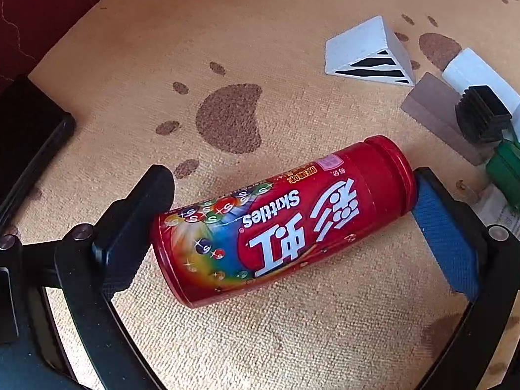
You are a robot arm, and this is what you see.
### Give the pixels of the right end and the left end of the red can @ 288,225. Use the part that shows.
408,162 and 161,272

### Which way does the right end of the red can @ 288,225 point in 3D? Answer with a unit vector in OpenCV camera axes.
(0.91, -0.38, 0.14)

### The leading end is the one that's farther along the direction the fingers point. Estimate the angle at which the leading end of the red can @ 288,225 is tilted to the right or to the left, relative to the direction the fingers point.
65 deg to the right

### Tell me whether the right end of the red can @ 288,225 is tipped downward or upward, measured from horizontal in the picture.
upward

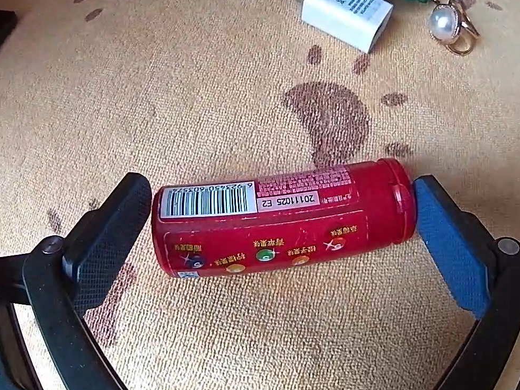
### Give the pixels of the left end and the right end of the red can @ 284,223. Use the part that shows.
153,238 and 413,193

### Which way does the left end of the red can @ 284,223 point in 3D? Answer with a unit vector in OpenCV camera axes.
(-0.99, 0.16, -0.02)

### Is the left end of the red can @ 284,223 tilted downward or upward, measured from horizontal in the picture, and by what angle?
10 deg downward

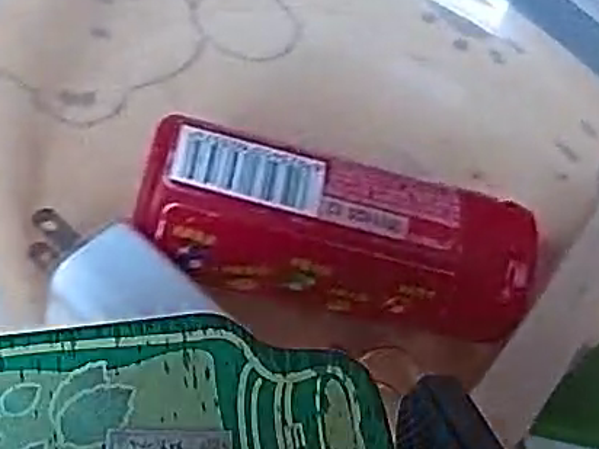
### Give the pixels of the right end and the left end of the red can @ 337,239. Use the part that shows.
537,287 and 136,190

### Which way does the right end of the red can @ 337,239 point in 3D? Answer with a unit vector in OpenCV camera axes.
(0.95, 0.24, 0.19)

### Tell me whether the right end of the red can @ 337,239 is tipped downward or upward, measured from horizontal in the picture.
downward

